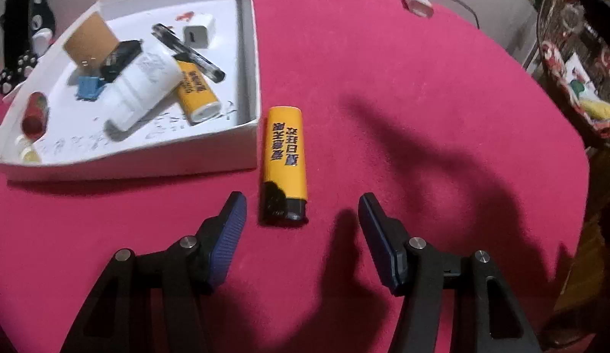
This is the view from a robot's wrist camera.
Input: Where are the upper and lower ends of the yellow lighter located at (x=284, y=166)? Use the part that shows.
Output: (x=283, y=106) and (x=285, y=227)
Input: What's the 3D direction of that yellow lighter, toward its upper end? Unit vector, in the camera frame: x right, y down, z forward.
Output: [-0.07, -0.90, 0.44]
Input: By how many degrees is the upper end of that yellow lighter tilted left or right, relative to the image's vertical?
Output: Left by 1°
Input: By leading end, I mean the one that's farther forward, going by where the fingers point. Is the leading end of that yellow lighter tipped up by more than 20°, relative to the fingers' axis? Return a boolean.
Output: True
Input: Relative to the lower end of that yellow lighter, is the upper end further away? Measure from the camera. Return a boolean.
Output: True
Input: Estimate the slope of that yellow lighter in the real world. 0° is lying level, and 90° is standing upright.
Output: 2°
